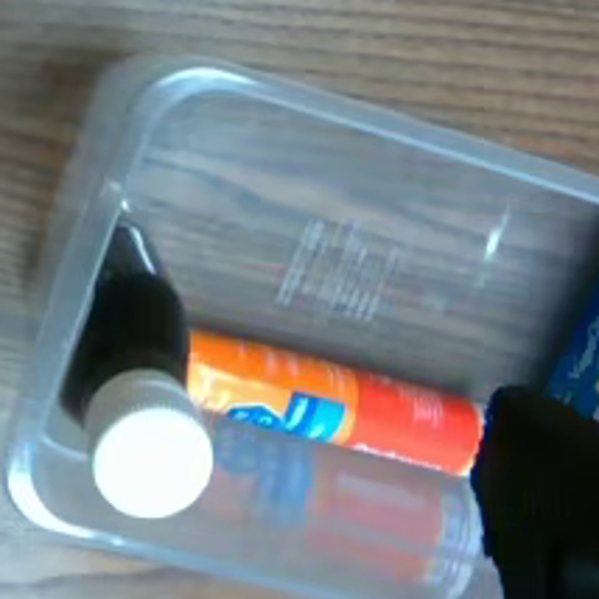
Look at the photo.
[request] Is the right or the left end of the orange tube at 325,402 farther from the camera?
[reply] right
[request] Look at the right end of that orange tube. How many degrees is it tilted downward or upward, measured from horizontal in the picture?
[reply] 14 degrees down
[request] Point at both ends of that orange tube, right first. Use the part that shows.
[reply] 480,440 and 184,367
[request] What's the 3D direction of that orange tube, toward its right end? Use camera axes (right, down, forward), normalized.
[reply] [0.88, 0.21, 0.43]
